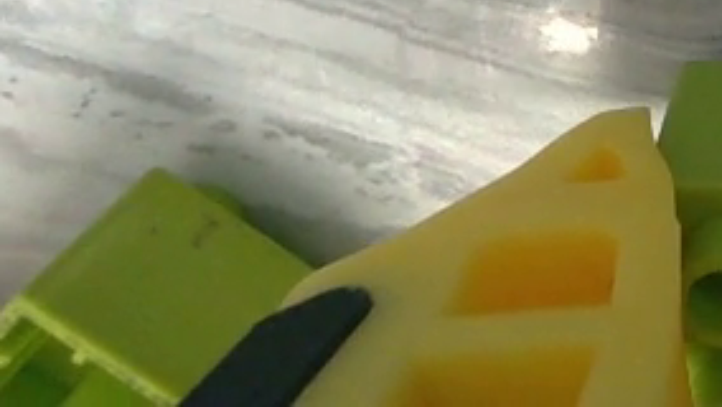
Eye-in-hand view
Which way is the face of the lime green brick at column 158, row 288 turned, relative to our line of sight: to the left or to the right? Right
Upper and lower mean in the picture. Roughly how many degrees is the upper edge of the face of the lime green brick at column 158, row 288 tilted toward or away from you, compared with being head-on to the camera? Away by 26°
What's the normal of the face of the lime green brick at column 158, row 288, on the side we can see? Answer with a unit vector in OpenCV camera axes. [0.41, -0.46, -0.79]
